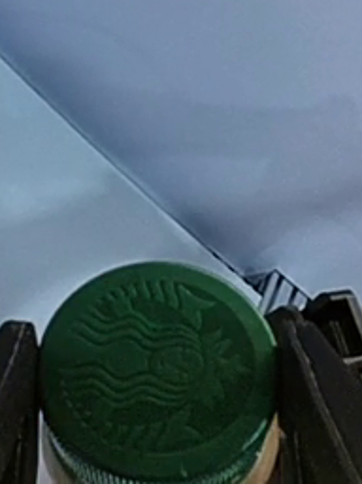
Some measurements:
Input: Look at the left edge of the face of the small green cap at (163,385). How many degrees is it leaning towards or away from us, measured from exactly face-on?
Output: 0 deg.
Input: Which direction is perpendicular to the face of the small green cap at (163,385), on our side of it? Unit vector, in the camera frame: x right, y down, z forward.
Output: [0.02, -0.26, -0.96]
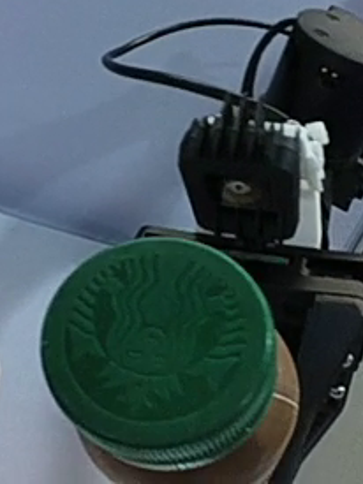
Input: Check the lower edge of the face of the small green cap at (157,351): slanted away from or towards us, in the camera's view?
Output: Towards us.
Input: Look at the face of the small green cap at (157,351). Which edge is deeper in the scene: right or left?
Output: The left edge.
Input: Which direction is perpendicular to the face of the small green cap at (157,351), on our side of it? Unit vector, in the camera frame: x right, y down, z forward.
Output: [-0.13, -0.38, -0.92]
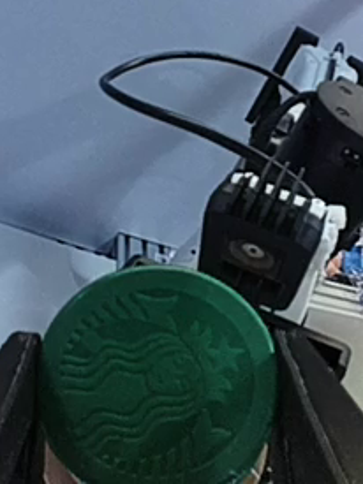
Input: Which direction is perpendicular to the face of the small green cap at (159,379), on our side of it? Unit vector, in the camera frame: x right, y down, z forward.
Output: [0.01, -0.05, -1.00]
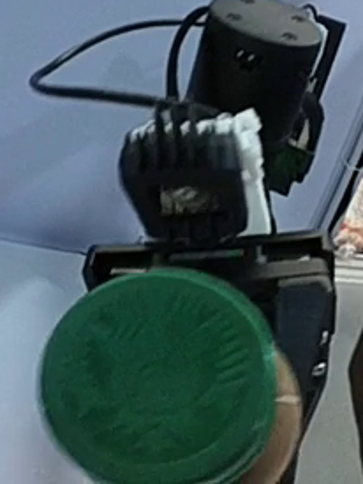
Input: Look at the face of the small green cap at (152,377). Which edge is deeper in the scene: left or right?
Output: The left edge.
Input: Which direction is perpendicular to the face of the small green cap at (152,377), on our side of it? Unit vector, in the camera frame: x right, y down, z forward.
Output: [-0.12, -0.24, -0.96]
